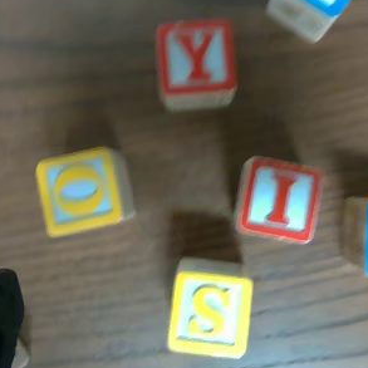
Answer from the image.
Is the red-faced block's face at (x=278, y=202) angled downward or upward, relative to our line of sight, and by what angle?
3 deg downward
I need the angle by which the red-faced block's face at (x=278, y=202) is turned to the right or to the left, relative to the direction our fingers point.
2 deg to the right
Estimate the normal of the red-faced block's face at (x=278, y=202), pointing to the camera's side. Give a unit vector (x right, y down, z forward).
[-0.05, 0.01, -1.00]
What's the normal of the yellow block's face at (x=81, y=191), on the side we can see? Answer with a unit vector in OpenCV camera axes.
[-0.04, 0.00, -1.00]
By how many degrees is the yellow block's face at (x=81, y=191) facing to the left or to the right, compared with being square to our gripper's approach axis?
3 deg to the right
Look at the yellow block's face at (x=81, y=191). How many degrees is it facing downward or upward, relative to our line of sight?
1 deg downward
